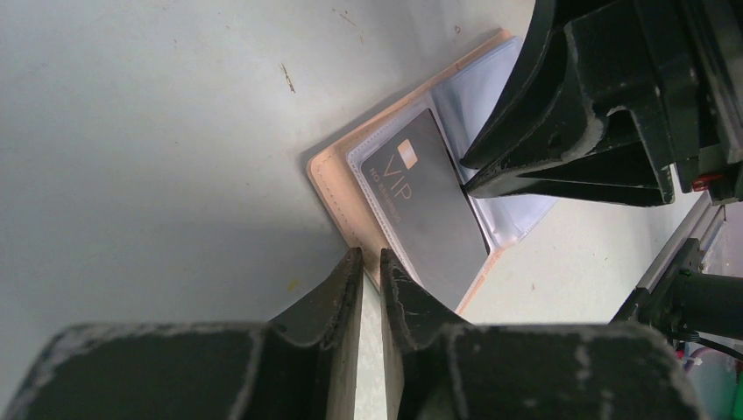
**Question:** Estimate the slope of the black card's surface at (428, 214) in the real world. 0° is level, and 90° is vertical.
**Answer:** 3°.

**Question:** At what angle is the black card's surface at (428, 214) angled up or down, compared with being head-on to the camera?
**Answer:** 1° up.

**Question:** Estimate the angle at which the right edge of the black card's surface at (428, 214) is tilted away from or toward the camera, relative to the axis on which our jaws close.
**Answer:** 41° away.

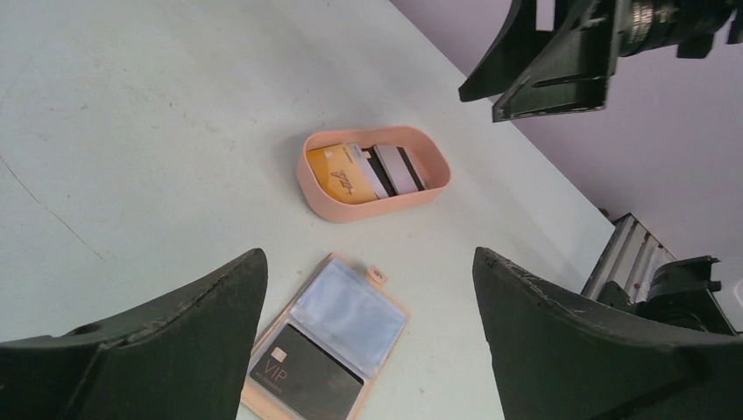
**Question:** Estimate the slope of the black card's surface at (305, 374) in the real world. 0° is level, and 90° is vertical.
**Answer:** 2°.

